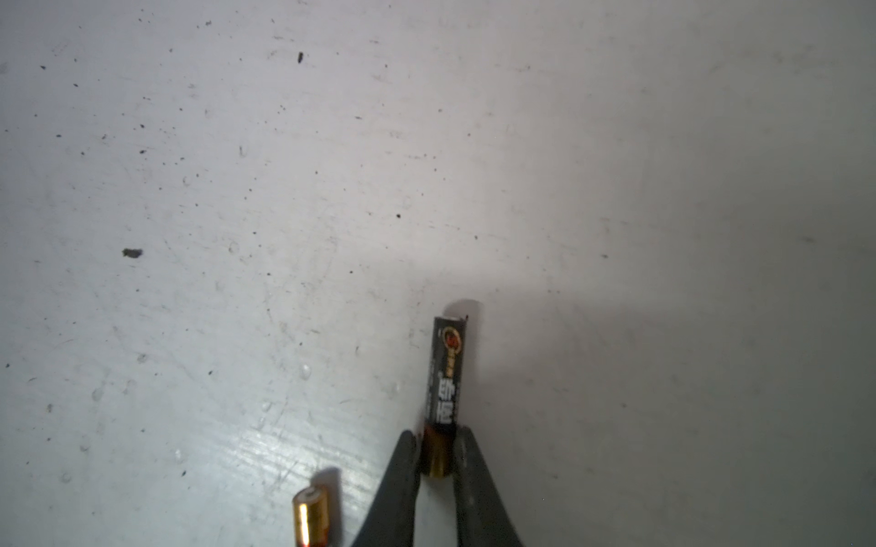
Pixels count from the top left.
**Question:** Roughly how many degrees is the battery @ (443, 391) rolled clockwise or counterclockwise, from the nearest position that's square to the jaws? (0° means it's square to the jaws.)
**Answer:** Clockwise by 6°.

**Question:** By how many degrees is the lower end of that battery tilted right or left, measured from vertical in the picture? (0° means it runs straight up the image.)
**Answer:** Left by 5°.

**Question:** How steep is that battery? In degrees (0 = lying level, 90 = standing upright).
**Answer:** 2°.

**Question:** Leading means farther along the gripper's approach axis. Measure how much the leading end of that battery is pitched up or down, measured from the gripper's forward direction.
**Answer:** Up by 61°.

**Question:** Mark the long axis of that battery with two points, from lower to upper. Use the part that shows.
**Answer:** (435, 477) and (449, 317)

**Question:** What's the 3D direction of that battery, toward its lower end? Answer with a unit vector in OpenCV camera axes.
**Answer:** x=-0.09, y=1.00, z=-0.02

